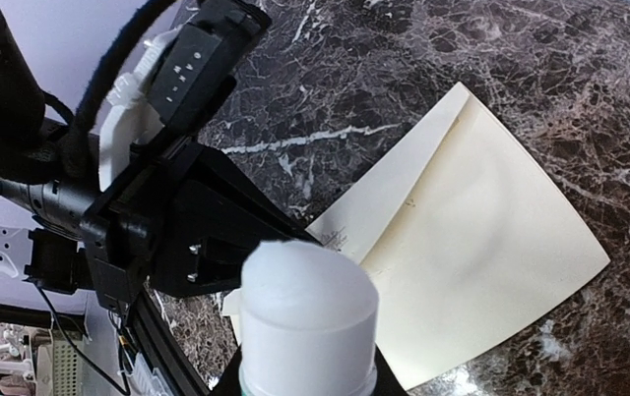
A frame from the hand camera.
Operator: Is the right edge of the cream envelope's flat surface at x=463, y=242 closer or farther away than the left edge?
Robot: closer
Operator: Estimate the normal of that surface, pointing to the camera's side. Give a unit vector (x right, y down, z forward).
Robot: [-0.67, -0.17, -0.72]
